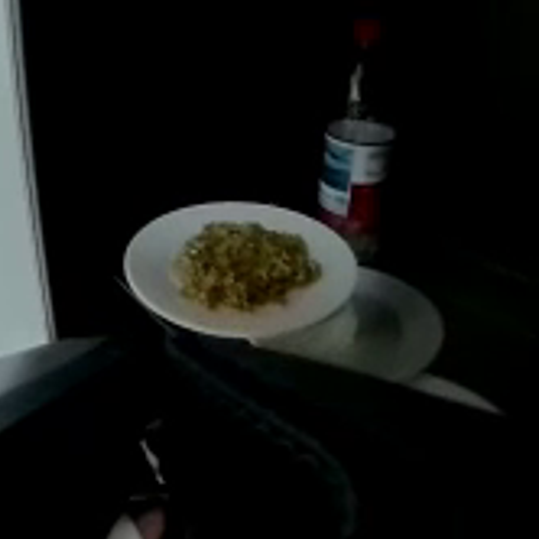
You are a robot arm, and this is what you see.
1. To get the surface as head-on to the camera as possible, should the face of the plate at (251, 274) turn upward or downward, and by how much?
Turn it 49 deg down
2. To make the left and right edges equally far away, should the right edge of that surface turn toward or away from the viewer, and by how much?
Turn it 5 deg toward the viewer
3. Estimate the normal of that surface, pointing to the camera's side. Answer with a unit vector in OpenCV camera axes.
(0.07, -0.76, -0.65)
